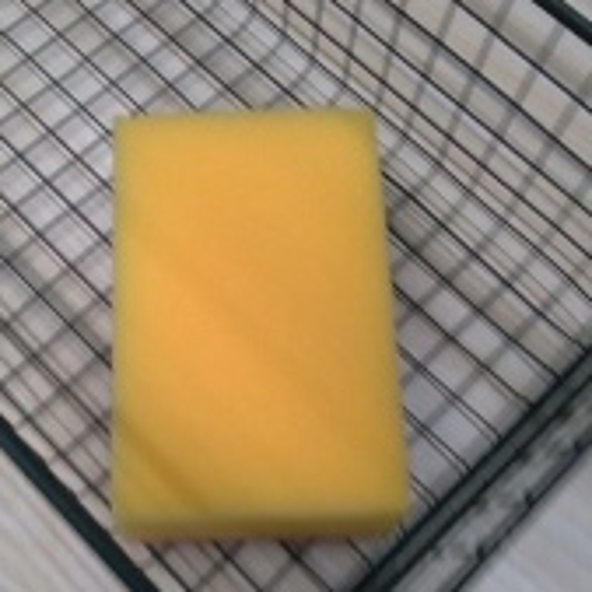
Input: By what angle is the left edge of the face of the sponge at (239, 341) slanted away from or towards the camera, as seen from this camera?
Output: Towards the camera by 1°.
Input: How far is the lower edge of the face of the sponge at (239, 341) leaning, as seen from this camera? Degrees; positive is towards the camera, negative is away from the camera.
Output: 21
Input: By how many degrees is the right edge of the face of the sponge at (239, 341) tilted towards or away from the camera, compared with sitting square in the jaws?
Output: Towards the camera by 1°.
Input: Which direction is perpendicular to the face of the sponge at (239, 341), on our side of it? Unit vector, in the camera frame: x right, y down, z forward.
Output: [0.08, -0.41, -0.91]
